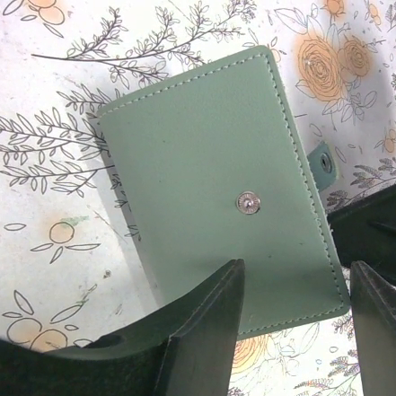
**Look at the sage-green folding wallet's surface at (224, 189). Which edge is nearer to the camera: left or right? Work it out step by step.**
Normal (right, down, forward): (-0.38, 0.12, -0.92)
Result: the right edge

